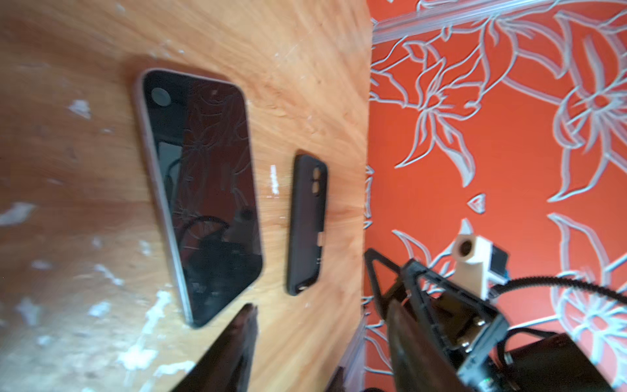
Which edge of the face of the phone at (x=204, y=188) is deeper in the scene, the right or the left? right
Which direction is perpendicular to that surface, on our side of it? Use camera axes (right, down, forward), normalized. [0.88, 0.07, -0.47]
